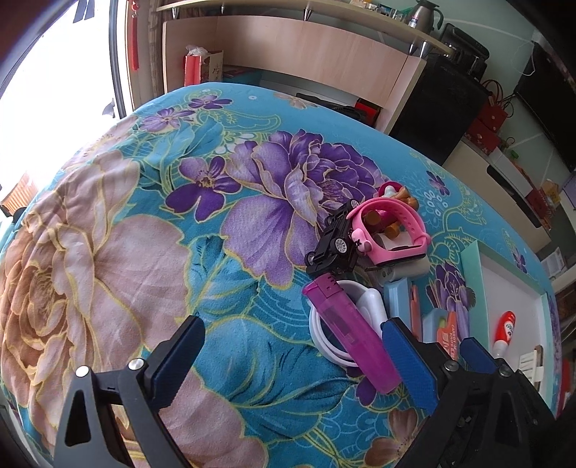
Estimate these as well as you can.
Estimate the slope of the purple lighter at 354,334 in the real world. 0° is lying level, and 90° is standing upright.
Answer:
5°
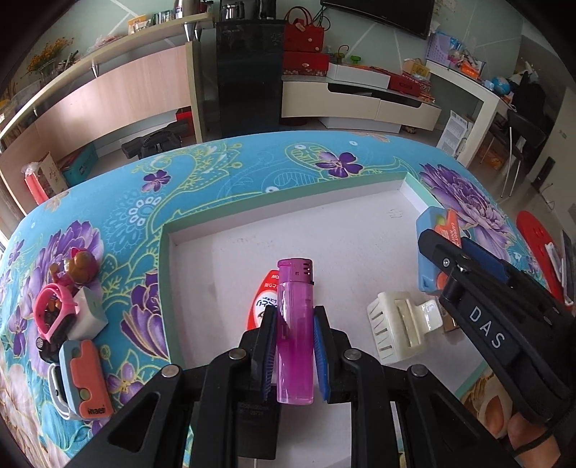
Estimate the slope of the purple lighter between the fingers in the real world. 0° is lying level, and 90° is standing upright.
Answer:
10°
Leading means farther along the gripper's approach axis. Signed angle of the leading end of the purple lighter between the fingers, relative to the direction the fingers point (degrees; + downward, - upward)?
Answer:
-53
